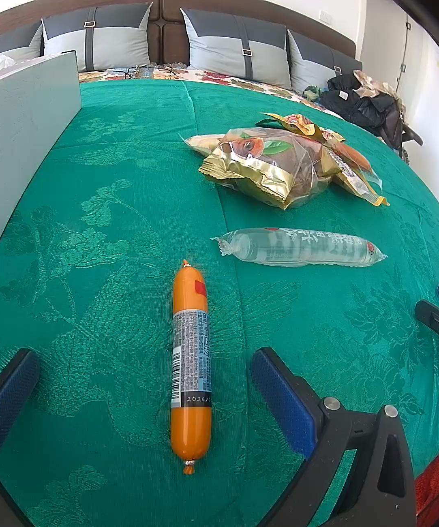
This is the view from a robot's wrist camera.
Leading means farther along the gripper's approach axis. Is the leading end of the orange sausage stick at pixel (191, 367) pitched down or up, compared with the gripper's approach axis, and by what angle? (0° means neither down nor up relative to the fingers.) Up by 42 deg
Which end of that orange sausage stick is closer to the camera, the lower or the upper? The lower end
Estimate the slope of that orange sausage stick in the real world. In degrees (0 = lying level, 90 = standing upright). 1 deg
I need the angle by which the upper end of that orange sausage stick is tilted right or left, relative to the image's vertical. 0 deg
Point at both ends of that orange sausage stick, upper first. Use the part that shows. (188, 259) and (187, 474)
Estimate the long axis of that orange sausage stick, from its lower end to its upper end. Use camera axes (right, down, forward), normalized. x=-0.11, y=-0.81, z=0.58
